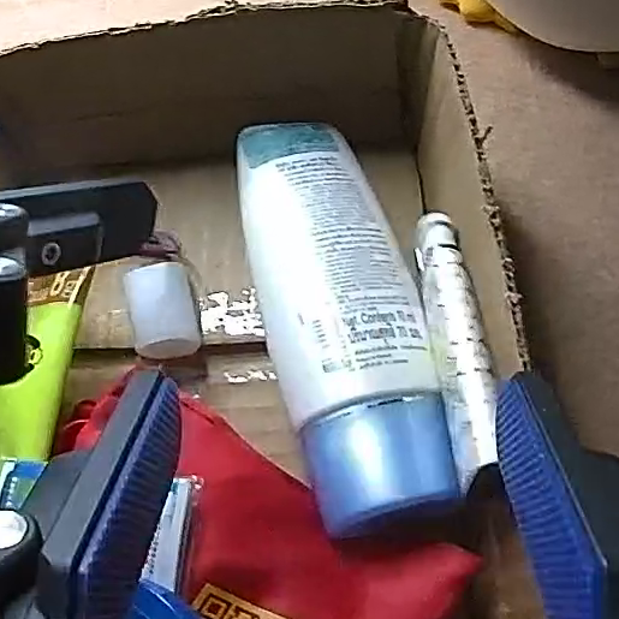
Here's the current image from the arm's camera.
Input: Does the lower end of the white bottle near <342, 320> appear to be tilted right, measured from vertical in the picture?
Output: yes
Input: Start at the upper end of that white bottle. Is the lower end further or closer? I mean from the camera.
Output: closer
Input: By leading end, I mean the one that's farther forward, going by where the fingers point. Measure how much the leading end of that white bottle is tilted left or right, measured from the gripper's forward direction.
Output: 16 degrees left
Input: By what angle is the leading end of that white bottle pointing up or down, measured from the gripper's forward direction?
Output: 33 degrees up
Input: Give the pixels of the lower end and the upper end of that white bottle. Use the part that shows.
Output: <403, 521> and <282, 118>
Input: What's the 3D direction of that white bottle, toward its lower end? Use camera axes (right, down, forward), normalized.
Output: (0.22, 0.81, -0.55)
